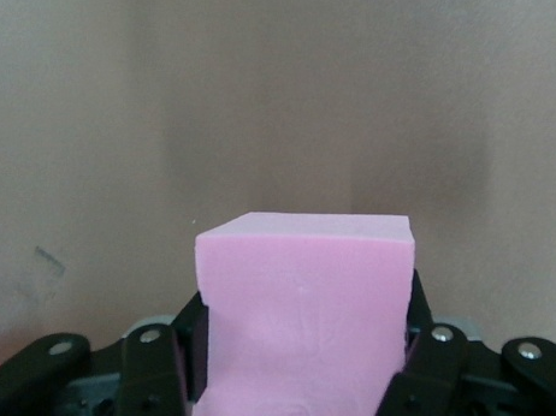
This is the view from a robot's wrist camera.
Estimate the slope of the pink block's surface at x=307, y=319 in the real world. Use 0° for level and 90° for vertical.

9°

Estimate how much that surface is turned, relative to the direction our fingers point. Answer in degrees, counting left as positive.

4

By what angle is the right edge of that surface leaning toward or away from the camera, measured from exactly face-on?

9° toward

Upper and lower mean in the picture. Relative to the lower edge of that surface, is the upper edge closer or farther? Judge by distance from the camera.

closer

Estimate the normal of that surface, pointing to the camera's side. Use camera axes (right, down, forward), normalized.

(-0.21, 0.22, -0.95)

